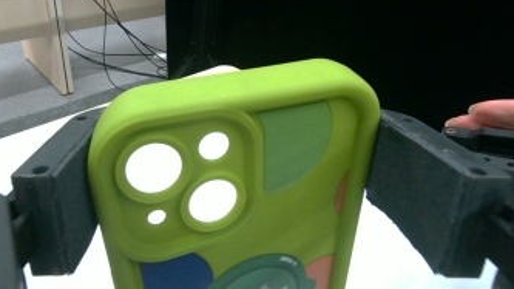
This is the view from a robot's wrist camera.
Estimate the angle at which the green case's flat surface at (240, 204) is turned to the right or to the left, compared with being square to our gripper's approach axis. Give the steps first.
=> Normal (right, down, forward): (0.32, 0.43, -0.84)
Fingers: (-0.12, -0.43, 0.89)
Result: to the right by 12 degrees
